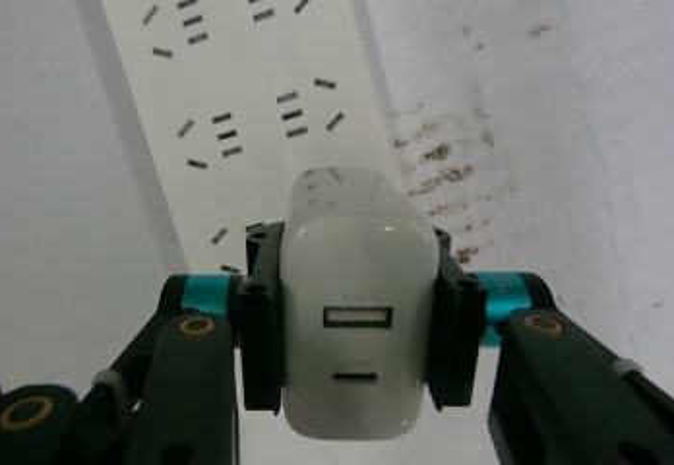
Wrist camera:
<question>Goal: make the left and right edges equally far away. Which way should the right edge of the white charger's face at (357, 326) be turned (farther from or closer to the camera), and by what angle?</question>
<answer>Turn it 6 degrees closer to the camera.</answer>
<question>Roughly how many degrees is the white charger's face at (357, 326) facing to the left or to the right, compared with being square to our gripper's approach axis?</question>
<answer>2 degrees to the left.</answer>
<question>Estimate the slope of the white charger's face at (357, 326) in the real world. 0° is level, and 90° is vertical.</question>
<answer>9 degrees.</answer>
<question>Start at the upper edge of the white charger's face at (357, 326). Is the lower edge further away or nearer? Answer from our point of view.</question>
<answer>Further away.</answer>
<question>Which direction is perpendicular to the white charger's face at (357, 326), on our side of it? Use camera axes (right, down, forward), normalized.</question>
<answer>[0.05, 0.28, -0.96]</answer>
